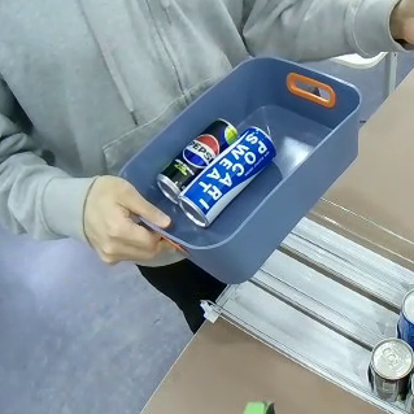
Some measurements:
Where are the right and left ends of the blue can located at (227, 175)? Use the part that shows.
(268, 136) and (187, 216)
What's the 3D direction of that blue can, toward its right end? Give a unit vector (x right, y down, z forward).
(0.68, -0.69, 0.25)
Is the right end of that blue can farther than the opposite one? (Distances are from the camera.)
yes
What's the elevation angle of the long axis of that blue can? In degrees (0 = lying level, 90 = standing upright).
2 deg
